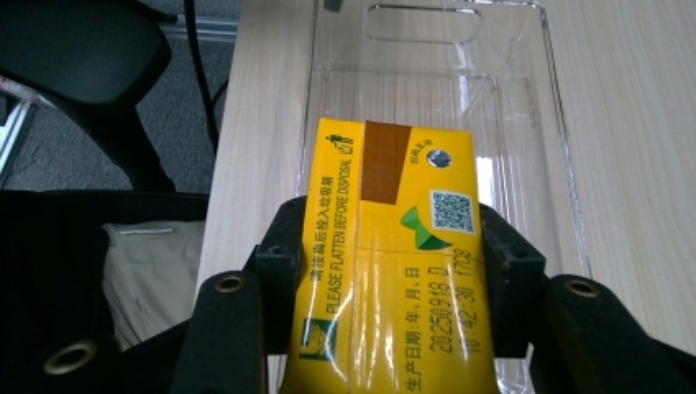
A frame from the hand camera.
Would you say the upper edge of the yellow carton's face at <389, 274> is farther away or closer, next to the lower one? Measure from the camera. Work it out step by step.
Normal (right, down, forward): x=0.00, y=-0.43, z=-0.90
Result: Farther away.
